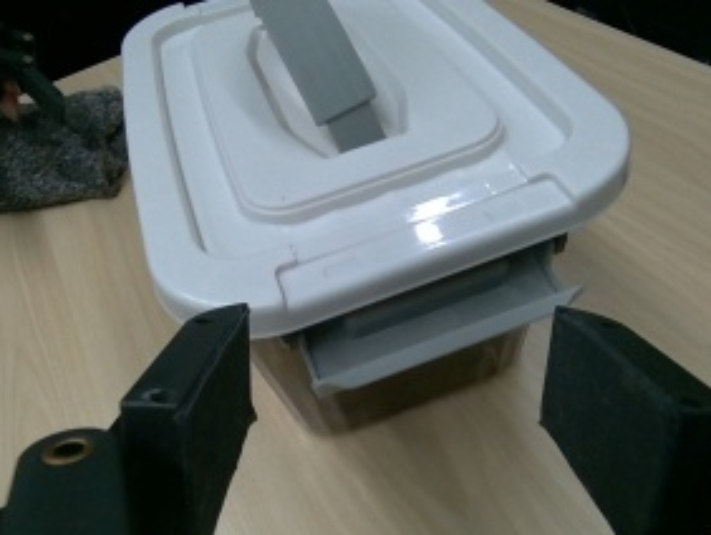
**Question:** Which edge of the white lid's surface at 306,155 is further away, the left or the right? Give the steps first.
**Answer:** Normal (right, down, forward): x=-0.09, y=-0.68, z=-0.73
Result: The left edge

